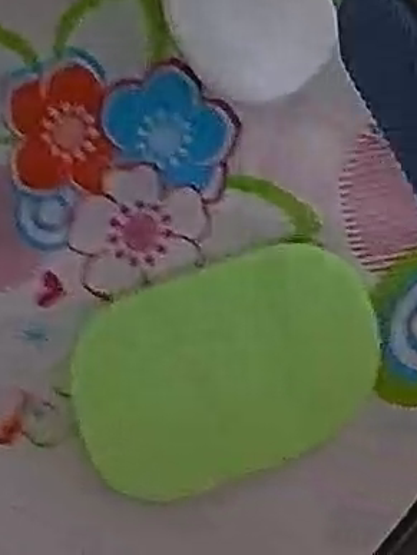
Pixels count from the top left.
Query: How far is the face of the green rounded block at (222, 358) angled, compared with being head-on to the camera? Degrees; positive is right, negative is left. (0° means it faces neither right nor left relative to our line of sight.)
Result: 20
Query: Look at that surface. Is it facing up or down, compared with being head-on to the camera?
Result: down
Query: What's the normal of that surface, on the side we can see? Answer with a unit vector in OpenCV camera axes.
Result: [0.31, 0.13, -0.94]
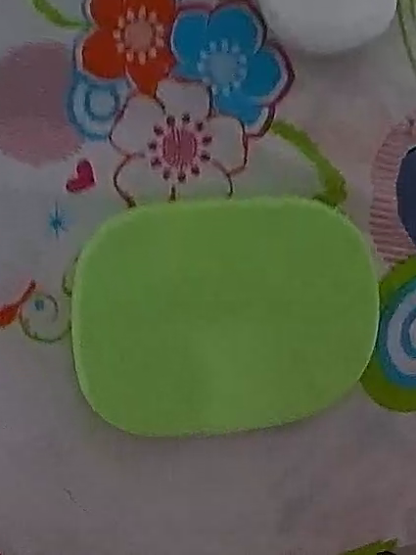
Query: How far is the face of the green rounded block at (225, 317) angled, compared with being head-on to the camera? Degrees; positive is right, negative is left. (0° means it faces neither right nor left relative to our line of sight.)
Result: 14
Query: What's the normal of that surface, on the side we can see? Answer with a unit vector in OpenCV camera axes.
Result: [0.21, 0.10, -0.97]
